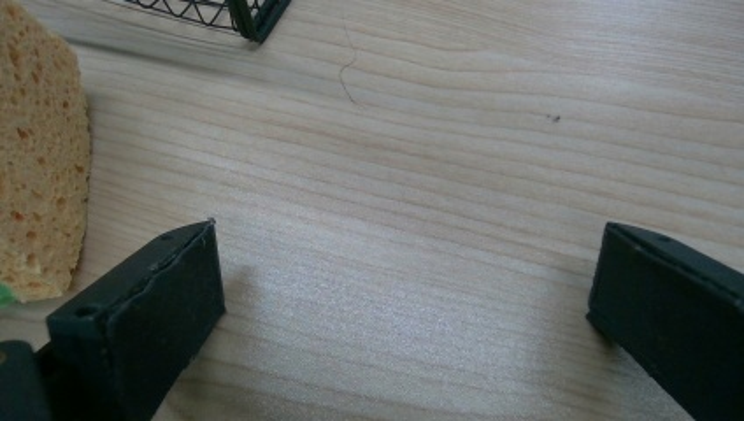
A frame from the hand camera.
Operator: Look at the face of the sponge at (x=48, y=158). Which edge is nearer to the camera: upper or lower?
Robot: lower
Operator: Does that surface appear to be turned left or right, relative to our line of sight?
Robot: right
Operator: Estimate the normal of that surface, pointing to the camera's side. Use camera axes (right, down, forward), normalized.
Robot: (0.97, -0.20, 0.16)
